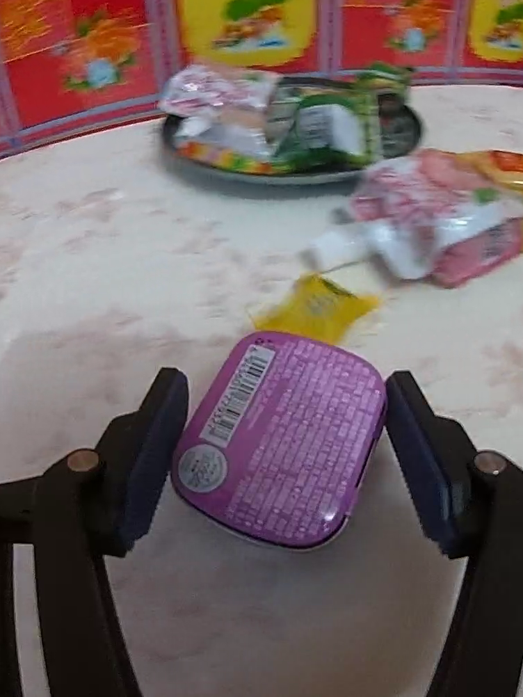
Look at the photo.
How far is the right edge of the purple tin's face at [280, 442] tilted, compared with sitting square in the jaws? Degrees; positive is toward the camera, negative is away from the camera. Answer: -1
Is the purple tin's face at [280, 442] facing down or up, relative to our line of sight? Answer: Up
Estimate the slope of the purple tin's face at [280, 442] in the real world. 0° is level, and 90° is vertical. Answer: 3 degrees
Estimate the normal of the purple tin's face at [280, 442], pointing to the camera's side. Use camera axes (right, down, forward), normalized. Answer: x=-0.01, y=-0.57, z=-0.82
